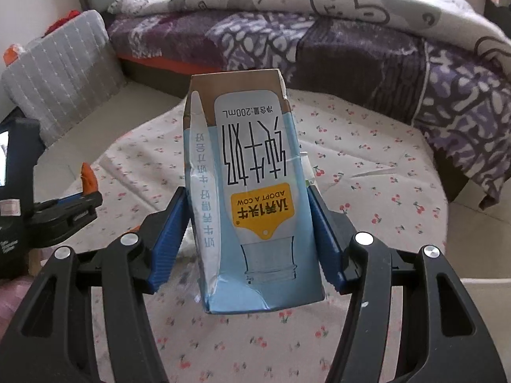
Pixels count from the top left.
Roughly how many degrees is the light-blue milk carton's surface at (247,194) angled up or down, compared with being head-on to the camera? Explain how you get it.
Normal (right, down, forward): x=0.02, y=-0.16, z=-0.99
Result: up by 9 degrees
